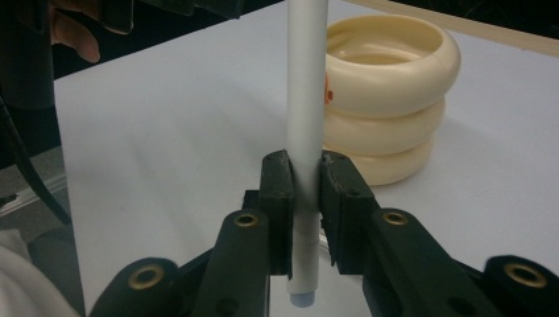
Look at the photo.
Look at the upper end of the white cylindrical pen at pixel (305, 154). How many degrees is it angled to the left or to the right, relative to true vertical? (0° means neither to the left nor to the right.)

Right by 5°.

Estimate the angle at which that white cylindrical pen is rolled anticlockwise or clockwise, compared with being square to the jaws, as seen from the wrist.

Anticlockwise by 2°.

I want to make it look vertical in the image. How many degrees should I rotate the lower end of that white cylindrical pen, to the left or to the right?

0°.

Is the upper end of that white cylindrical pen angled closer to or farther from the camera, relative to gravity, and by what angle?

Farther by 27°.

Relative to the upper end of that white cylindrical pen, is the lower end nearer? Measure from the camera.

No.

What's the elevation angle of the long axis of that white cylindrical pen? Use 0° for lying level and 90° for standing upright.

63°.

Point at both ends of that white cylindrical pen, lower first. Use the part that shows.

(304, 306) and (306, 0)

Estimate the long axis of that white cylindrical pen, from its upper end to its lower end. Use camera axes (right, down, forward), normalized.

[0.02, 0.95, 0.32]

